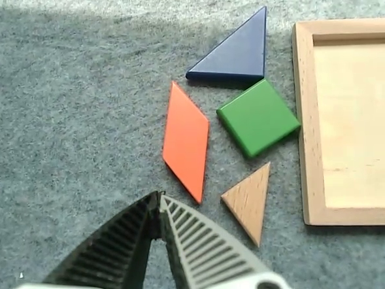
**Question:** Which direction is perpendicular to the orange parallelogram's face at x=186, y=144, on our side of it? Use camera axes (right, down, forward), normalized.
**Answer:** x=-0.03, y=-0.19, z=-0.98

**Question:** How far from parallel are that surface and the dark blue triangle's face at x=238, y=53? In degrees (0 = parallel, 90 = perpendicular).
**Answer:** 1 degree.

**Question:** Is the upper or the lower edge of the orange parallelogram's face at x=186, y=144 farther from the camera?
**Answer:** The upper edge.

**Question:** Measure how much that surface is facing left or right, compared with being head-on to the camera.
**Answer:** Left by 3 degrees.

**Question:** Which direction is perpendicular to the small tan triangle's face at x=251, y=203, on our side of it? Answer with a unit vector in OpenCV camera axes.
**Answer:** x=-0.01, y=-0.20, z=-0.98

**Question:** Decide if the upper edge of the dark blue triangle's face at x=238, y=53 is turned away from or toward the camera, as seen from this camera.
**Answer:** Away from the camera.

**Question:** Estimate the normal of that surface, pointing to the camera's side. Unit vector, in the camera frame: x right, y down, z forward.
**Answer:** x=-0.02, y=-0.19, z=-0.98

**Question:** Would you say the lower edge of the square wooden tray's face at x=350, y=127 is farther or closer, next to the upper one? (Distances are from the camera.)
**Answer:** Closer.

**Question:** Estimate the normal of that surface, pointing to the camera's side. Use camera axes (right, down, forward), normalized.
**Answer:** x=0.02, y=-0.18, z=-0.98

